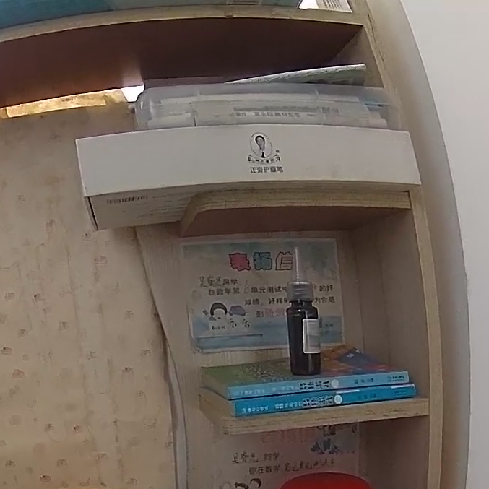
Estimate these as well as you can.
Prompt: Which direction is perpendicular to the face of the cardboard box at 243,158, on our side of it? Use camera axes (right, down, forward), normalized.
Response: [0.22, -0.14, -0.96]

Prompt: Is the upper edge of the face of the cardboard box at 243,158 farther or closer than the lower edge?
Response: farther

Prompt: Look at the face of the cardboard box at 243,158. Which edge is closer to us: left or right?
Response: the left edge

